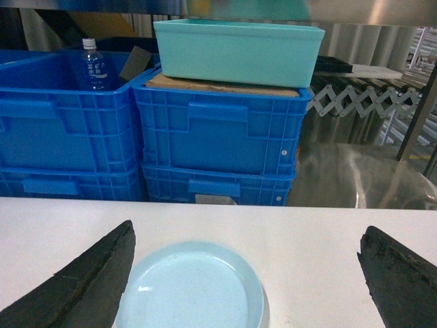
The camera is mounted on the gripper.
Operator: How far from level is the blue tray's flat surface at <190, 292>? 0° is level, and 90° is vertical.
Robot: 0°.
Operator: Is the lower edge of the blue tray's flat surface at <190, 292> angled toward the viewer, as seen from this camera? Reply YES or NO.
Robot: YES
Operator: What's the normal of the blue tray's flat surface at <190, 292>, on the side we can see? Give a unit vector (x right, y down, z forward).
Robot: [0.03, -0.88, -0.48]
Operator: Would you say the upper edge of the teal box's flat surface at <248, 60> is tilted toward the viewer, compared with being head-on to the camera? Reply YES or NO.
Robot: YES
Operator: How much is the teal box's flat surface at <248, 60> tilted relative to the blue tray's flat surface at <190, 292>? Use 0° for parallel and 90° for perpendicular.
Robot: 84°.
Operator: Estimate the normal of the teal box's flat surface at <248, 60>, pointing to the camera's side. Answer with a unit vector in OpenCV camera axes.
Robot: [-0.18, 0.55, -0.81]
